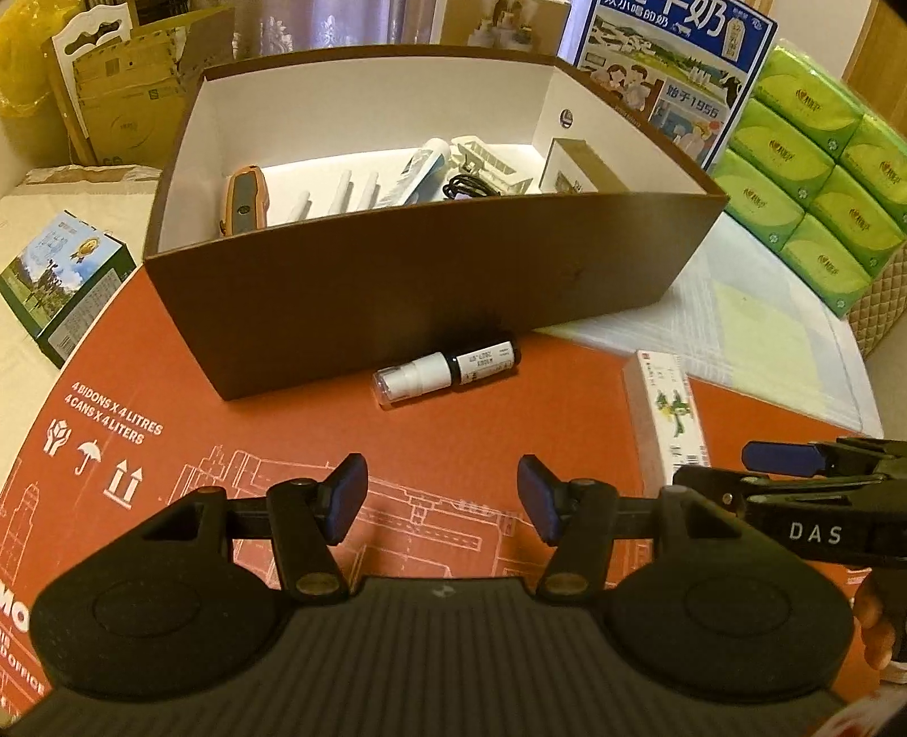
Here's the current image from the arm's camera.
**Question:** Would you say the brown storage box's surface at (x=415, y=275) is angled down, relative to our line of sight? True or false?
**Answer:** true

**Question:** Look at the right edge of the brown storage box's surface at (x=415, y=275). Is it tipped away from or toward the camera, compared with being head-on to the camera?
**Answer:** away from the camera

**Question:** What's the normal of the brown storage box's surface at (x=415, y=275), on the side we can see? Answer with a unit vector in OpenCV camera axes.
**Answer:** (0.35, 0.83, -0.44)

